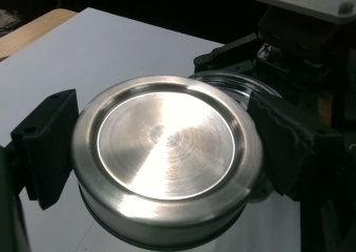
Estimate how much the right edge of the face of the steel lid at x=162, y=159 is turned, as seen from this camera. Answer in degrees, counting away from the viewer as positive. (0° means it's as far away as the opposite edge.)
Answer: 5
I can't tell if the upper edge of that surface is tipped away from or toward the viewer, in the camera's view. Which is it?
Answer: Away from the viewer
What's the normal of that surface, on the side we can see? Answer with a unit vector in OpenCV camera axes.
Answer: [0.12, -0.64, -0.76]
